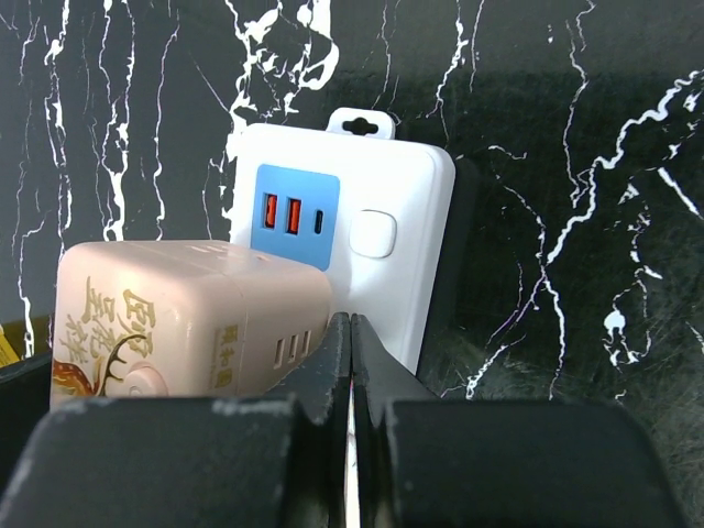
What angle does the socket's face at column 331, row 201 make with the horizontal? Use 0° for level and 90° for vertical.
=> 3°.
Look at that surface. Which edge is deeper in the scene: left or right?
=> The left edge.
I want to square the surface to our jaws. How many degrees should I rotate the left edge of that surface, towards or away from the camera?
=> Turn it towards the camera by 25°.
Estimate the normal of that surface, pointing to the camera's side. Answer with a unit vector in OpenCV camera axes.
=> (-0.43, 0.15, -0.89)
